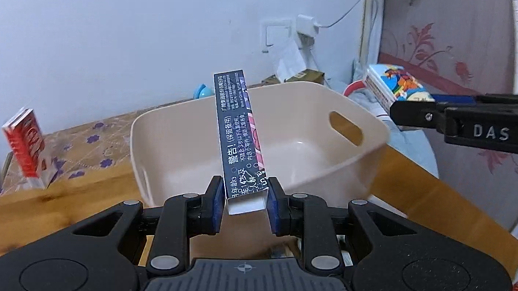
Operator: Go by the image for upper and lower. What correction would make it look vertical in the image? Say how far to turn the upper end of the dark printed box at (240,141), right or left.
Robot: Turn it right by 9°
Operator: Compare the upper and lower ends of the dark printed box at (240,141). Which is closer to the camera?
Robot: Lower
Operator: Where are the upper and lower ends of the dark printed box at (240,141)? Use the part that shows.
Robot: (228,71) and (251,211)
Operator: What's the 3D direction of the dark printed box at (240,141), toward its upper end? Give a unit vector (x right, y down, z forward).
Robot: x=-0.17, y=-0.77, z=0.62
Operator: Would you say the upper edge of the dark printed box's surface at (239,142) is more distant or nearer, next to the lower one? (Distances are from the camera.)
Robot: More distant
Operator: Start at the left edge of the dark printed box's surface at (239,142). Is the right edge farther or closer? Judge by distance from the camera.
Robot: Closer
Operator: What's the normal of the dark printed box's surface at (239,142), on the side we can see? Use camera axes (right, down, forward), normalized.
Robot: x=-0.17, y=-0.60, z=-0.78
